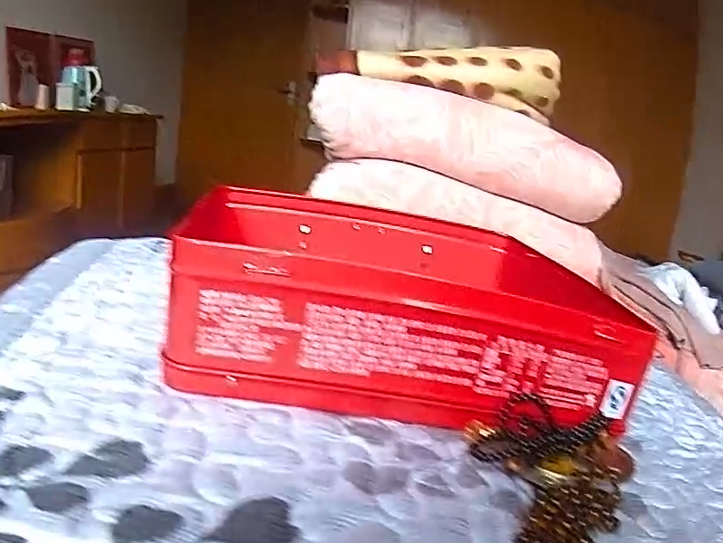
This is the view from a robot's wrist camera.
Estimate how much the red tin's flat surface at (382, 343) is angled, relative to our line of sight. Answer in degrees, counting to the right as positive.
11
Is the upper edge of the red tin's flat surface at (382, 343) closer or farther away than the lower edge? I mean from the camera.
Closer
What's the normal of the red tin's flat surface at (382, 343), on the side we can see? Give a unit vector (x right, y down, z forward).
[0.14, 0.24, -0.96]
